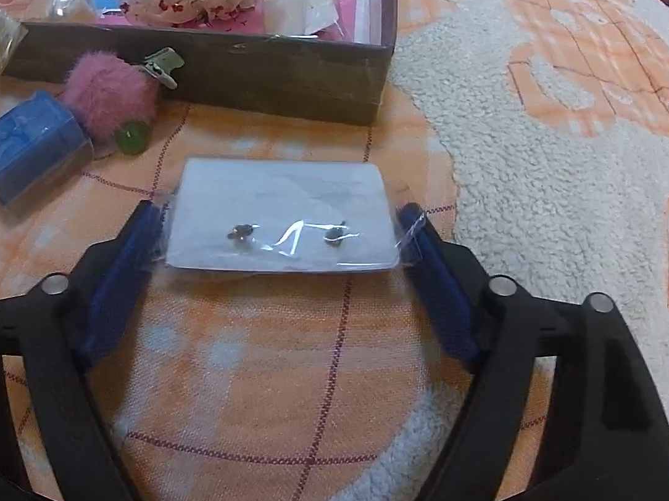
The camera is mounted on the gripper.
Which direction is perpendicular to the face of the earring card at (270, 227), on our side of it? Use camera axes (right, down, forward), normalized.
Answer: [0.04, -0.46, -0.88]
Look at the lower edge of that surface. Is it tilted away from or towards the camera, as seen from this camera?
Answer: towards
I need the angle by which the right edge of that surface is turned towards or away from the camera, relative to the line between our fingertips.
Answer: towards by 5 deg
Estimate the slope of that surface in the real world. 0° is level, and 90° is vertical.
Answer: 6 deg
